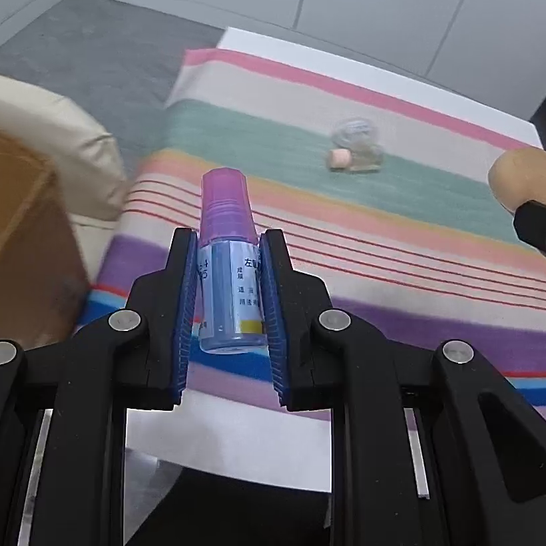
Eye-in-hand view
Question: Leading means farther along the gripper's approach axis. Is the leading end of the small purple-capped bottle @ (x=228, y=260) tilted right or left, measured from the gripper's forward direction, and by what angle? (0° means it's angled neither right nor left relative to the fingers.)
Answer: left by 3°

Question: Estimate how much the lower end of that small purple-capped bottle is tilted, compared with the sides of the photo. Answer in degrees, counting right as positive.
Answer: 3

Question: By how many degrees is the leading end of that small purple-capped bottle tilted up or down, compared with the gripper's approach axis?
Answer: up by 31°

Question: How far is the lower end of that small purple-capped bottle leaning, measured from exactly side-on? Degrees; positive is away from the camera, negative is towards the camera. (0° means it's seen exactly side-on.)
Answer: -28

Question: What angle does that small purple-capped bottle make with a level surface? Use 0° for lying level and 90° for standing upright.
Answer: 1°

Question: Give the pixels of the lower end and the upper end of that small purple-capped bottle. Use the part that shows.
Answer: (x=233, y=352) and (x=222, y=168)

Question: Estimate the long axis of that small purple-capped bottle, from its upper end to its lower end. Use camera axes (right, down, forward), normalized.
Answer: [0.11, 0.91, -0.41]

